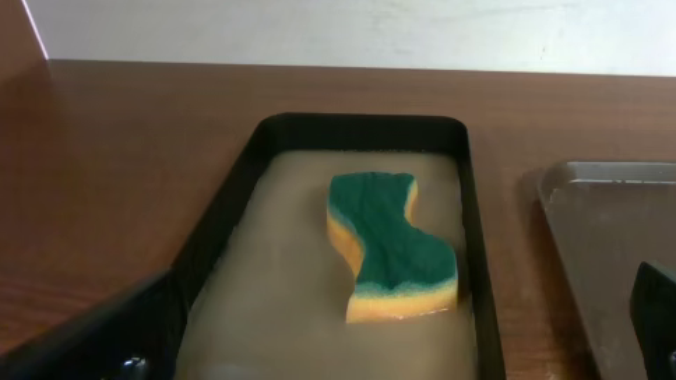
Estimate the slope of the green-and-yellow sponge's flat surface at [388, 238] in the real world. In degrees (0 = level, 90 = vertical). 3 degrees
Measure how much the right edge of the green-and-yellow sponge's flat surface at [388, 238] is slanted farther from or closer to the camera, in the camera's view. 2 degrees closer to the camera
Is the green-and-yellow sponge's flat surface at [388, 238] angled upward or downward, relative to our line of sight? upward
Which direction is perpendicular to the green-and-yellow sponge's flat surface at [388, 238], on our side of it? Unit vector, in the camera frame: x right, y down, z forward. (-0.09, -0.76, -0.64)
